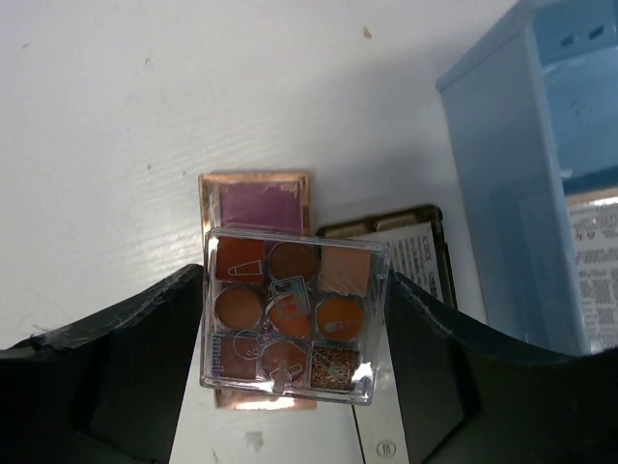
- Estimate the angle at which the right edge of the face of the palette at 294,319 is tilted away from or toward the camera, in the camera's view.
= Toward by 3°
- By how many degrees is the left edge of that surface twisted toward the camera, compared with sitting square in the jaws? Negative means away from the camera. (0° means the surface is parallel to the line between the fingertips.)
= -1
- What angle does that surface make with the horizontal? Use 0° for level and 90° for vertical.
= 7°
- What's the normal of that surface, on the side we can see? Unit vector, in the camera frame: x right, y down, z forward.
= [-0.02, 0.02, -1.00]
